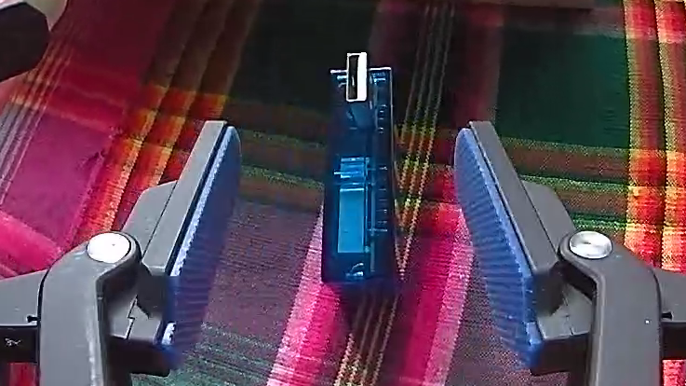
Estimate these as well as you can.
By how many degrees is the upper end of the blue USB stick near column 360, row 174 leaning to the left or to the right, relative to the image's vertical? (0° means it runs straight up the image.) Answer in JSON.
{"direction": "right", "degrees": 2}
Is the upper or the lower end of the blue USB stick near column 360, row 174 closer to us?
The lower end.
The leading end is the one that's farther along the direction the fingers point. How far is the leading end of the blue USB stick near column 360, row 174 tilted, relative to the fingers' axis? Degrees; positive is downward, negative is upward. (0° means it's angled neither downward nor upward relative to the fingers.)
-37
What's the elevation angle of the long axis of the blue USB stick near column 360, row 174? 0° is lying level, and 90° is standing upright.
1°.
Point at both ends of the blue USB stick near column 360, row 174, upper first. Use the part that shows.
column 364, row 52 and column 355, row 295
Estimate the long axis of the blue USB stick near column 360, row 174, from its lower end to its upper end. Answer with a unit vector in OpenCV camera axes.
(0.04, -0.95, 0.31)
